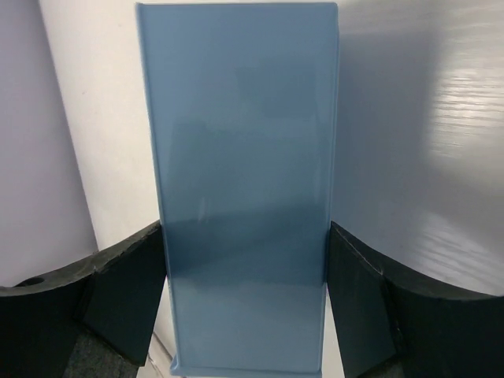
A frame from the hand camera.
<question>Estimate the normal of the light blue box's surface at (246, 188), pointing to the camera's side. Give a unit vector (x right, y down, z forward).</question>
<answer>[-0.09, 0.28, -0.96]</answer>
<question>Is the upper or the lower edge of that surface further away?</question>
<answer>lower</answer>
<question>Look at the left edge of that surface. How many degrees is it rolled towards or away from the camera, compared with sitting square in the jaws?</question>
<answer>3 degrees away</answer>
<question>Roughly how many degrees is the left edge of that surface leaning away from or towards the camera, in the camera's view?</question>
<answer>6 degrees away</answer>
